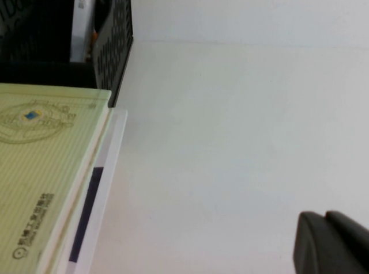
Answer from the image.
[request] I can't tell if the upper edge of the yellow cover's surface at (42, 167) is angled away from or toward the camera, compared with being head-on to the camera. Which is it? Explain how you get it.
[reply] Normal (right, down, forward): x=0.08, y=-0.78, z=-0.62
Result: Away
